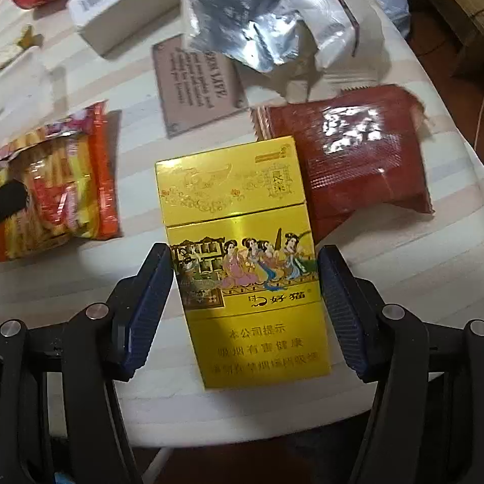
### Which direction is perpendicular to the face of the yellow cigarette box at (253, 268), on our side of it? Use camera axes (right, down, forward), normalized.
(-0.07, 0.07, -1.00)

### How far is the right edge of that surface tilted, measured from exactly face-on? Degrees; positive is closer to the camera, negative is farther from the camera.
2

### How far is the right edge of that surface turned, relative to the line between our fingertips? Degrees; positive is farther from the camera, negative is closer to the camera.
-4

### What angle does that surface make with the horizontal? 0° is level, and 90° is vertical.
9°

